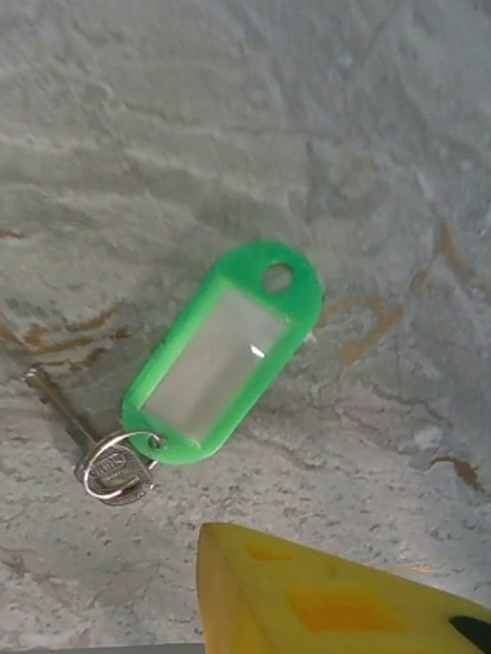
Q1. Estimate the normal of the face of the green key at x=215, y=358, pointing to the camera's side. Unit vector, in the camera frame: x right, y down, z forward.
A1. [0.22, 0.37, -0.90]

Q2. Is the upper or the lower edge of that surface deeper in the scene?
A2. Lower

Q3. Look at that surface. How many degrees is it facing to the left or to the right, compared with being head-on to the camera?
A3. 11 degrees right

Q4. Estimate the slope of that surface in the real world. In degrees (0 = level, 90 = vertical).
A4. 1 degree

